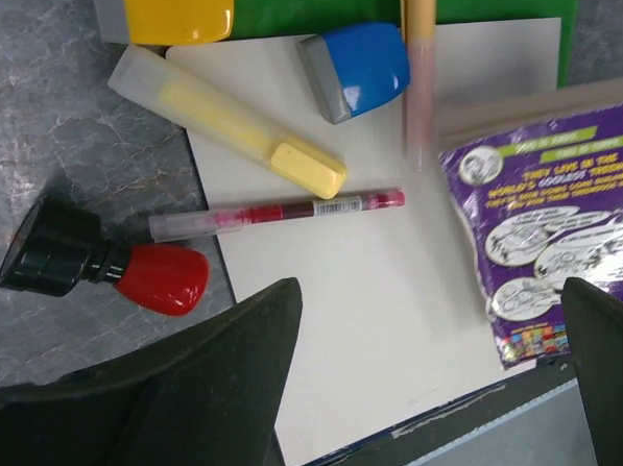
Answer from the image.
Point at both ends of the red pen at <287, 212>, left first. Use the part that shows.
<150, 230> and <404, 196>
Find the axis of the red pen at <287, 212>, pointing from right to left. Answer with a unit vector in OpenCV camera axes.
(-0.97, 0.15, -0.20)
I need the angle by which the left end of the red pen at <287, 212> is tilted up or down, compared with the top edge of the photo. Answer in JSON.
{"direction": "down", "degrees": 7}
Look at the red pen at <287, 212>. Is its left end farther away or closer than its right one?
Closer.
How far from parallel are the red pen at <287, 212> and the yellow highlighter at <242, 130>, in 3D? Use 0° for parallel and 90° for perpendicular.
34 degrees.
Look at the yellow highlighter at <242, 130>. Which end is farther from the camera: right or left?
The right end.
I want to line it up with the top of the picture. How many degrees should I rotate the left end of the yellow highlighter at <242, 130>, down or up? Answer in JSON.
{"turn": "down", "degrees": 28}
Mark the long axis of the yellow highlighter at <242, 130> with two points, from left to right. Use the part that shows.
<118, 63> and <342, 184>
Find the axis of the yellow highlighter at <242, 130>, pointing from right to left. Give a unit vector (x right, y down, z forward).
(-0.84, -0.39, -0.37)
